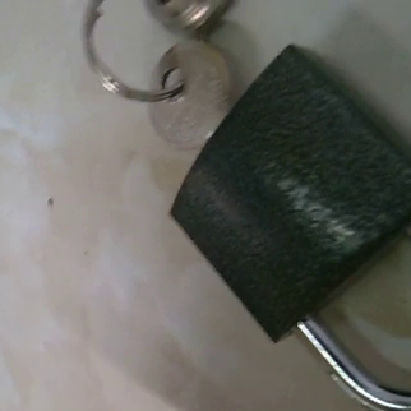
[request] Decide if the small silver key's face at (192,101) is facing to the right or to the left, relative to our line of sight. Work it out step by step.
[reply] Normal (right, down, forward): (-0.57, 0.11, -0.81)
Result: To the left
